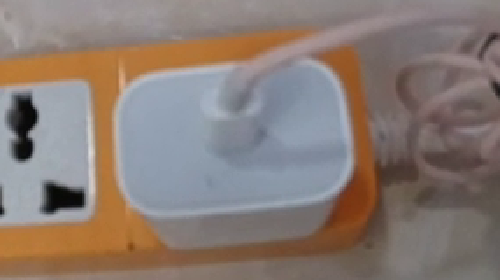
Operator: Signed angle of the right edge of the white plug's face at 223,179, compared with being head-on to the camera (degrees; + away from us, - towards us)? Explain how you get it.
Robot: Normal (right, down, forward): [-0.02, -0.23, -0.97]
Result: -3
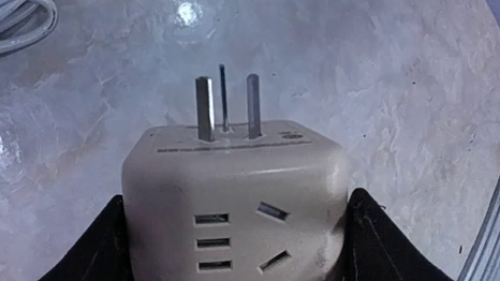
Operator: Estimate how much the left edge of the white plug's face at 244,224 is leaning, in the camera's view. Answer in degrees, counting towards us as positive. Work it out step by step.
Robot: Normal (right, down, forward): [0.15, 0.19, -0.97]
Result: 8
